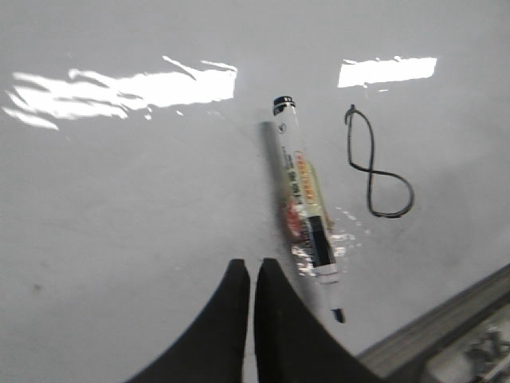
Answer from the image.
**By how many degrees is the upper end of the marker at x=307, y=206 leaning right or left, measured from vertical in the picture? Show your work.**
Ends: upper x=278, y=97; lower x=337, y=323
Result: left by 15 degrees

